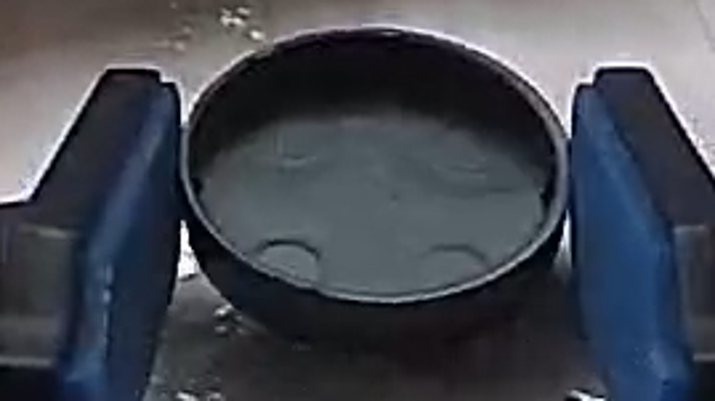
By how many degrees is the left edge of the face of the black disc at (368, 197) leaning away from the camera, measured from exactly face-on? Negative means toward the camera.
1

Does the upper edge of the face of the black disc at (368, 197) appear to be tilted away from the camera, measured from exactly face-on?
yes

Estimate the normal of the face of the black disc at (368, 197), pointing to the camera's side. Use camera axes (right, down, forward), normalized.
(-0.01, -0.56, -0.83)

